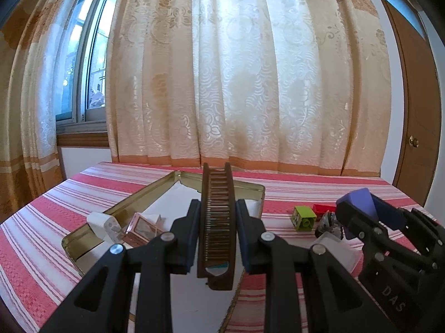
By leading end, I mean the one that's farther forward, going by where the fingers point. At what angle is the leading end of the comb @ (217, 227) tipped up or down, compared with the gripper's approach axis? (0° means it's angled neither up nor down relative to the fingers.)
Up by 33 degrees.
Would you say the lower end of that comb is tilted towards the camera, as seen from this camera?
Yes.
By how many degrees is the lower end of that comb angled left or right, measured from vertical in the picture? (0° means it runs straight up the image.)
Left by 1 degree.
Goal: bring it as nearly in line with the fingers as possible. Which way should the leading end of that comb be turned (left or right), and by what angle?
Turn it left by 2 degrees.
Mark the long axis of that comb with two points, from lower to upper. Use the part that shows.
(216, 290) and (219, 162)
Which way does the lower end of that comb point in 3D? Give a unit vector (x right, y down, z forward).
[0.00, 0.76, -0.65]
